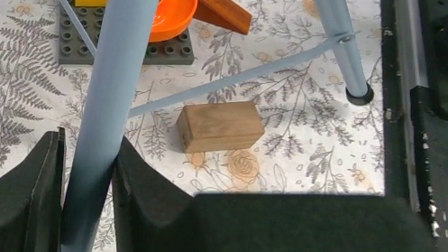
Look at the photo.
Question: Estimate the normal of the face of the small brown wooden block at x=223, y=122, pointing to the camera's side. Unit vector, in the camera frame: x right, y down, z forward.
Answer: x=0.33, y=-0.43, z=-0.84

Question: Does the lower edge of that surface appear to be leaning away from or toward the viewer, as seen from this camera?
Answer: Toward

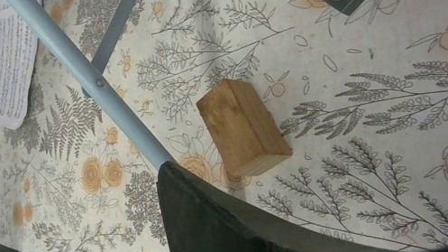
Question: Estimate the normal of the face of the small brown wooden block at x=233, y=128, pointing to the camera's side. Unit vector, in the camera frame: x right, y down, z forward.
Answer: x=-0.60, y=-0.07, z=-0.80

